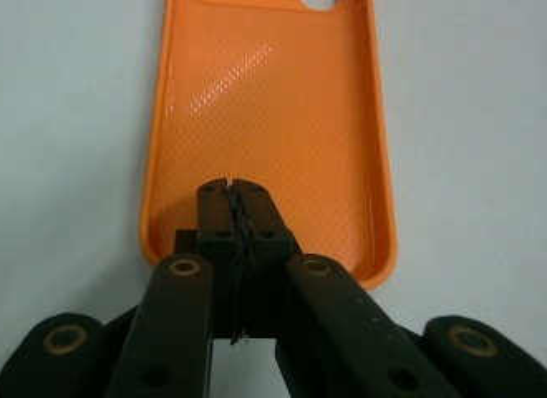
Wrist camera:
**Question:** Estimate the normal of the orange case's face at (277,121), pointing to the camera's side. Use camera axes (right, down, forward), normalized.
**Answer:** (0.24, -0.32, -0.92)

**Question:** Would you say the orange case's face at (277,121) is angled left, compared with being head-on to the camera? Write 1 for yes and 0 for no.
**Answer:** 0

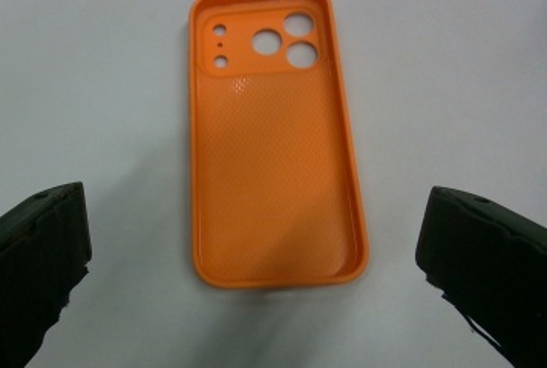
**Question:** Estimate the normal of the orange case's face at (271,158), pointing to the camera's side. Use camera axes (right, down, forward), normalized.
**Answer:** (0.08, -0.29, -0.95)

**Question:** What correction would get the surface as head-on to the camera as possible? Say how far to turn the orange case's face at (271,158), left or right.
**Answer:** Turn it left by 5°

